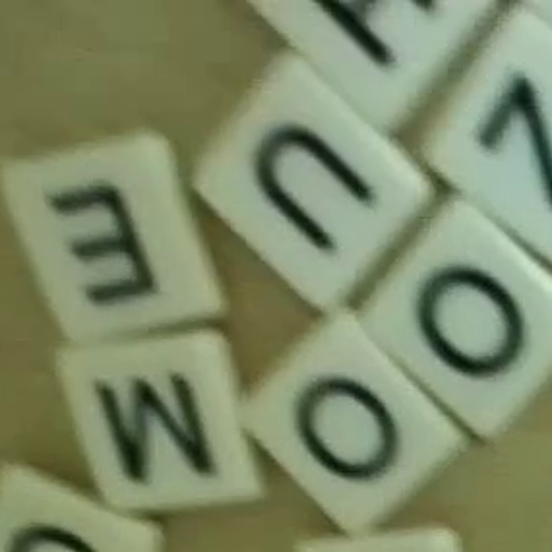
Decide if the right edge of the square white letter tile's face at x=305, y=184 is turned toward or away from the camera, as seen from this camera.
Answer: Toward the camera
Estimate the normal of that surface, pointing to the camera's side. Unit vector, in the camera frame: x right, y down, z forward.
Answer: (-0.36, 0.15, -0.92)
